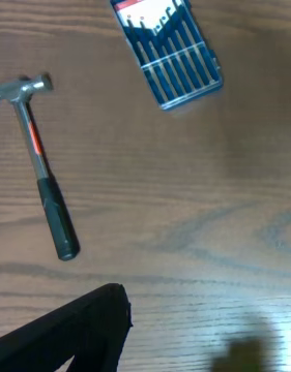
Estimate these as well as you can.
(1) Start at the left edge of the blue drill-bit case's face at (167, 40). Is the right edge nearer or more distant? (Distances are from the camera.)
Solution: Nearer
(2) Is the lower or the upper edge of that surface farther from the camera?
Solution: Upper
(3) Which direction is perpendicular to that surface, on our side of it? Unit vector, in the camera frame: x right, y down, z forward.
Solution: x=-0.36, y=-0.13, z=-0.92
